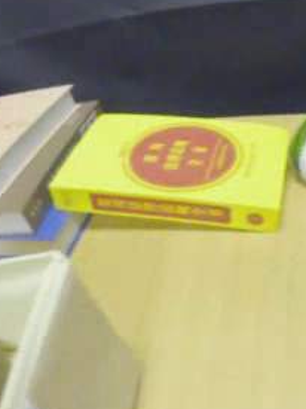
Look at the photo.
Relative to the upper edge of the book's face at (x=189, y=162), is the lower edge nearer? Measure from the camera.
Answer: Yes
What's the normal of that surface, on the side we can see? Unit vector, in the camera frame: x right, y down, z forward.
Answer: (-0.08, -0.73, -0.68)
